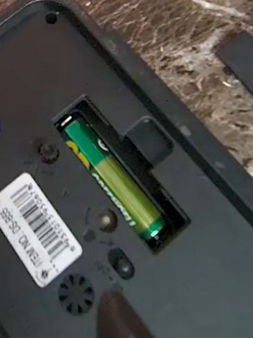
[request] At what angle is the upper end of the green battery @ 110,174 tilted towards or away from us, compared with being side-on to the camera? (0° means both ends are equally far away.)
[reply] away by 6°
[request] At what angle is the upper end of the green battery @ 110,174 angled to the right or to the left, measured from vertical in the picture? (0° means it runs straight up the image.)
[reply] left by 38°
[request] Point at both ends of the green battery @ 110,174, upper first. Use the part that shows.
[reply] 66,117 and 159,236
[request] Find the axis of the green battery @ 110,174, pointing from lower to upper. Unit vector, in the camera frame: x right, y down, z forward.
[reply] [-0.64, -0.76, 0.09]
